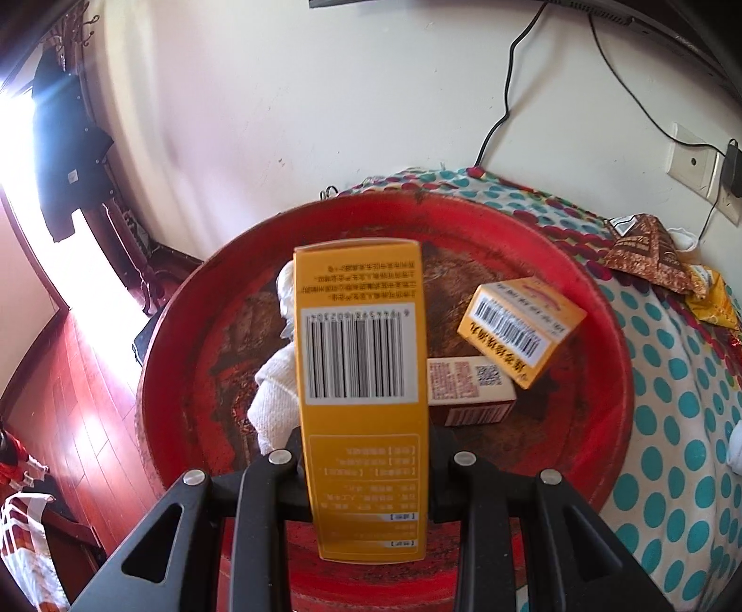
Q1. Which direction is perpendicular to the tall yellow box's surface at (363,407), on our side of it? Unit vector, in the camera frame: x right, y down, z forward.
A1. (-0.06, -0.12, -0.99)

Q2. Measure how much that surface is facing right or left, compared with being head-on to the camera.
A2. left by 5 deg

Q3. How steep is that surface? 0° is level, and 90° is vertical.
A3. 38 deg

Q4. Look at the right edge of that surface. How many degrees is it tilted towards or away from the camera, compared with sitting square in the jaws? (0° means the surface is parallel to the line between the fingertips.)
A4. towards by 4 deg

